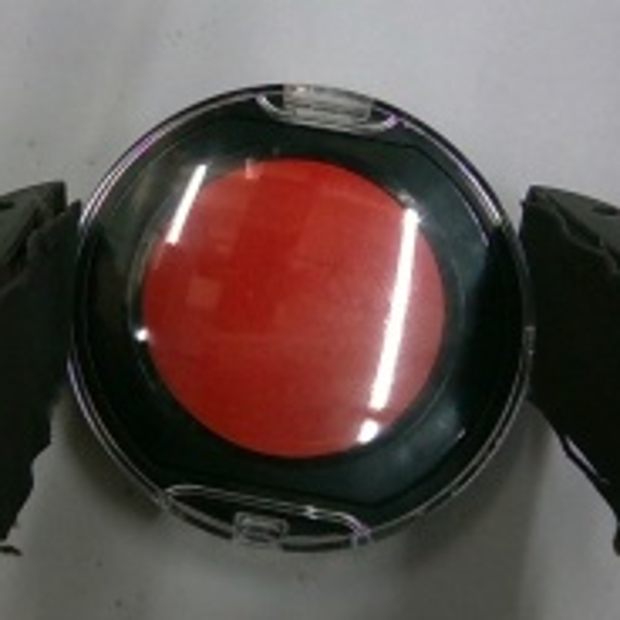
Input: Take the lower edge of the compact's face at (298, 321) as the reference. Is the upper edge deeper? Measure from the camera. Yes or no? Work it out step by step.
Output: Normal (right, down, forward): [0.12, -0.16, -0.98]
Result: yes
